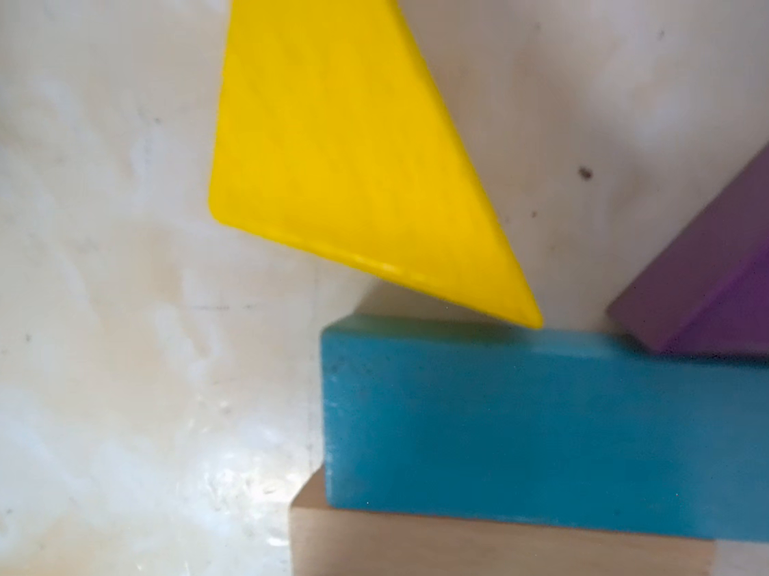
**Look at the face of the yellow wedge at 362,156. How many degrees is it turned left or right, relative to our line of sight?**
Left by 18°.

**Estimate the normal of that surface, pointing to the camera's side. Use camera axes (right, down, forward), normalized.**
x=-0.28, y=0.11, z=-0.95

